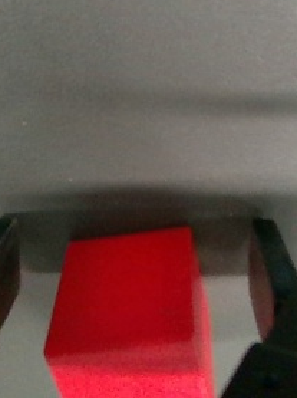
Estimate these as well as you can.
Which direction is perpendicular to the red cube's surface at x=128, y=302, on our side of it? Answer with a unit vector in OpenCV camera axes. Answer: [-0.16, -0.74, -0.65]
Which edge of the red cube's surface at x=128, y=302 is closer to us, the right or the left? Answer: Right.
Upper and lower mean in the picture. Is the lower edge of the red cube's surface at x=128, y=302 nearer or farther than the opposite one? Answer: Nearer.
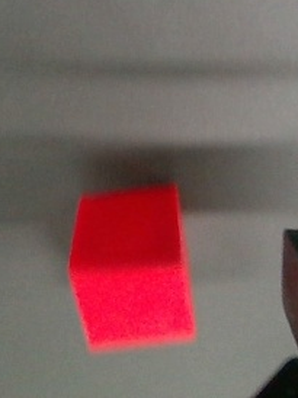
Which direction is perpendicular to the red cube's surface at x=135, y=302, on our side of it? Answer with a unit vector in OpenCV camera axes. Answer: [0.00, 0.56, -0.83]
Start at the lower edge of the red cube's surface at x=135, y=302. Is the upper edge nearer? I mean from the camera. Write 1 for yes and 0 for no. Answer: 1
